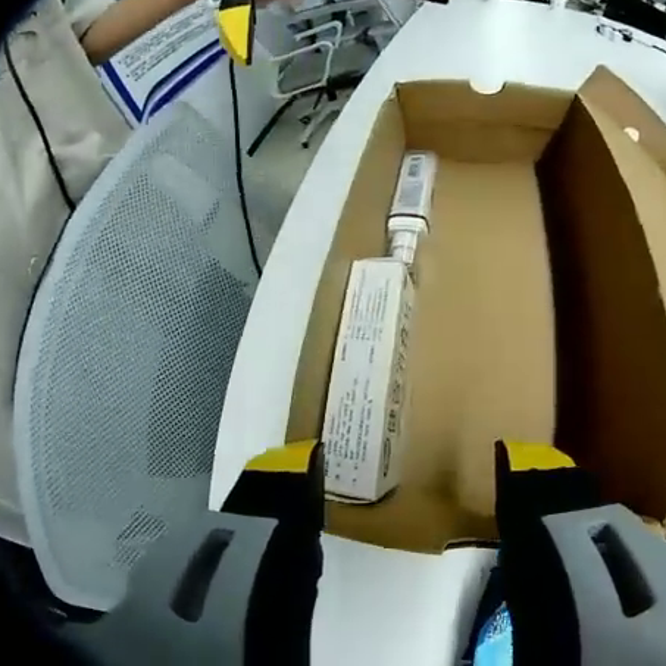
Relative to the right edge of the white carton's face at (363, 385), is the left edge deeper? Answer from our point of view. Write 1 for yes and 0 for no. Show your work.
Normal (right, down, forward): x=-0.29, y=-0.34, z=-0.89
Result: 1
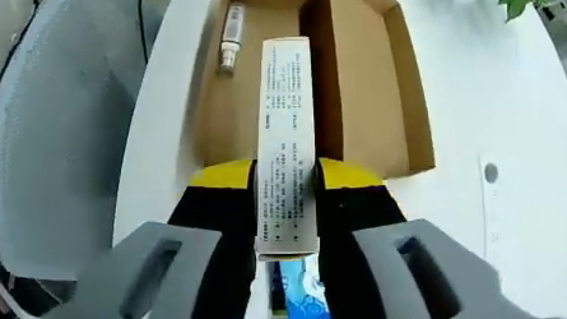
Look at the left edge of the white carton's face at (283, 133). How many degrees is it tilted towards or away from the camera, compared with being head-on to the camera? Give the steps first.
Normal (right, down, forward): x=-0.03, y=-0.23, z=-0.97
Result: away by 2°
